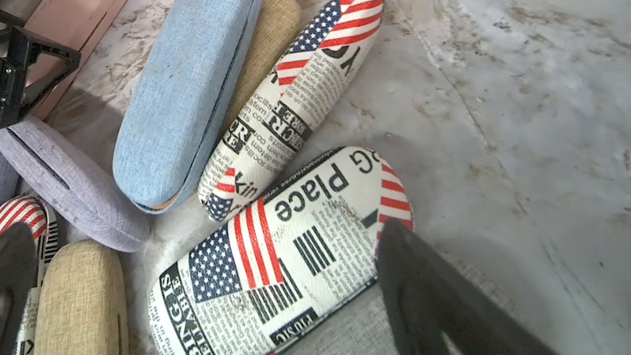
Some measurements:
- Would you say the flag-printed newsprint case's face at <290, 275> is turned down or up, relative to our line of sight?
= down
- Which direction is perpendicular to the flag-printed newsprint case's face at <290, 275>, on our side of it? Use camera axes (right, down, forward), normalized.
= [0.00, 0.15, -0.99]
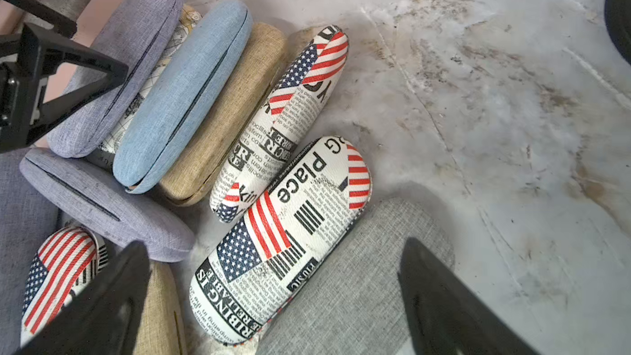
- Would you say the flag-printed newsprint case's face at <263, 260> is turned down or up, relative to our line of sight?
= down
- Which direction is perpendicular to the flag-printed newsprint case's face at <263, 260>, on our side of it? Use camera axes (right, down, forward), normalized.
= [0.03, 0.13, -0.99]
